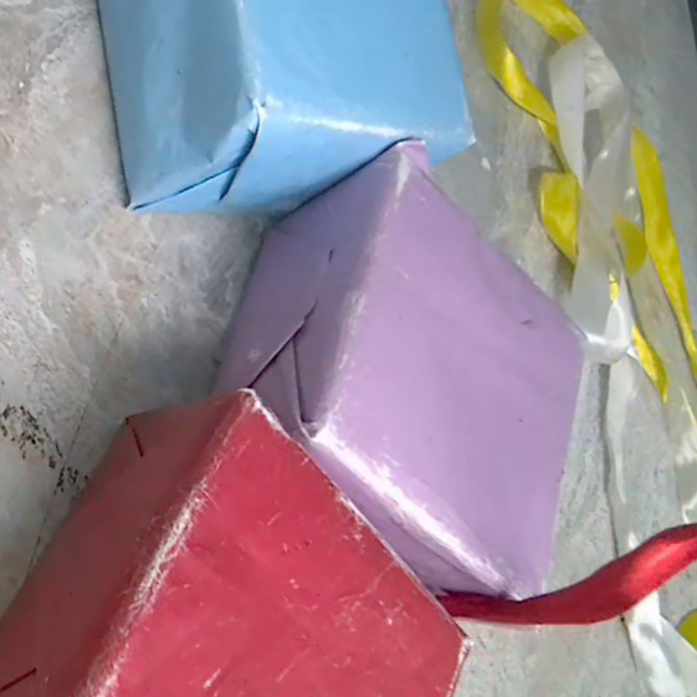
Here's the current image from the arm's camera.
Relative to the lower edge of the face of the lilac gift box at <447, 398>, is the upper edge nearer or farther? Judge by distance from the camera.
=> farther
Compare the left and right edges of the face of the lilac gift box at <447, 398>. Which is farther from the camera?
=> right
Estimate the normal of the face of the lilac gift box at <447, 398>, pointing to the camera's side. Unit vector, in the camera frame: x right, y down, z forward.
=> (0.72, -0.25, -0.64)
